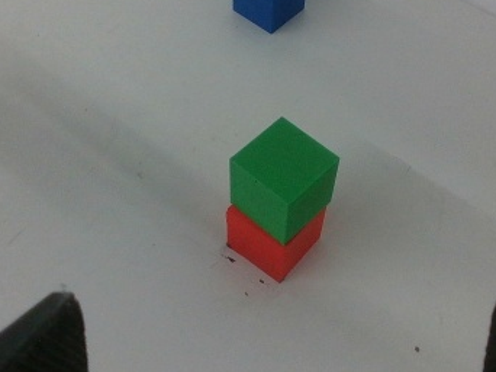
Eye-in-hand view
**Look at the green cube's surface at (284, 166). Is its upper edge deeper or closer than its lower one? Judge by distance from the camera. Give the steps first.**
Normal (right, down, forward): (0.07, -0.53, -0.84)
Result: Deeper.

